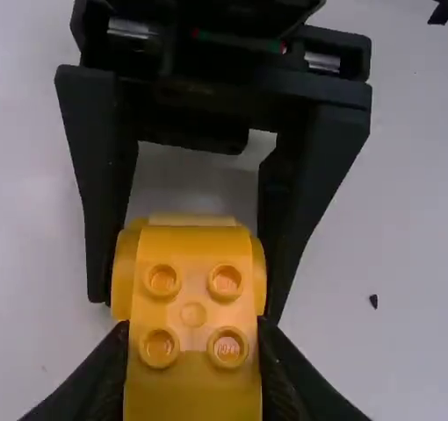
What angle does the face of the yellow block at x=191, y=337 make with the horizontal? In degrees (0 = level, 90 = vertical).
7 degrees
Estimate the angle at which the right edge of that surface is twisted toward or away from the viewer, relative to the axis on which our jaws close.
0 degrees
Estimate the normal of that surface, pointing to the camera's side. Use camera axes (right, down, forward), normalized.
(0.07, -0.43, -0.90)
